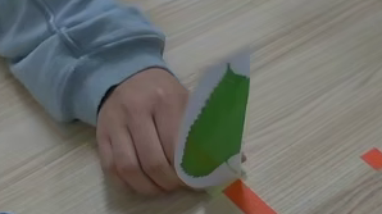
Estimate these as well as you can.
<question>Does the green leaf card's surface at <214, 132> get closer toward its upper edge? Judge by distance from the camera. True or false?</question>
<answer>true</answer>
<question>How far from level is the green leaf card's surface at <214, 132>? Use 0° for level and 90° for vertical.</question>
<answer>88 degrees</answer>
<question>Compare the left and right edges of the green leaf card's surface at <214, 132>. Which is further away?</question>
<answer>right</answer>
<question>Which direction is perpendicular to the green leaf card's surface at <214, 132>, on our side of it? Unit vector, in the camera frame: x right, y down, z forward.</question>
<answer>x=0.57, y=0.50, z=-0.65</answer>
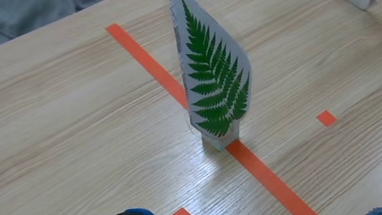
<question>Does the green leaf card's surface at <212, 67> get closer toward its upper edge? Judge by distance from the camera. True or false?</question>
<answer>true</answer>
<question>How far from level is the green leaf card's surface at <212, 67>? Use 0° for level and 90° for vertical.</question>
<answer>70 degrees</answer>
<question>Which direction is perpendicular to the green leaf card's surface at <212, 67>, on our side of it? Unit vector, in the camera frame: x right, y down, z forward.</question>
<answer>x=0.55, y=0.25, z=-0.79</answer>
